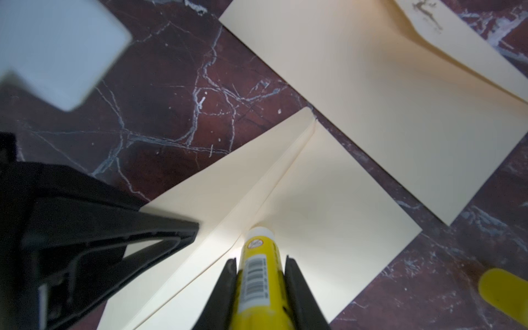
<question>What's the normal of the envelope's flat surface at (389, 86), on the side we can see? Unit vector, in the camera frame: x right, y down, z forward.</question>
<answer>(0.00, 0.04, -1.00)</answer>
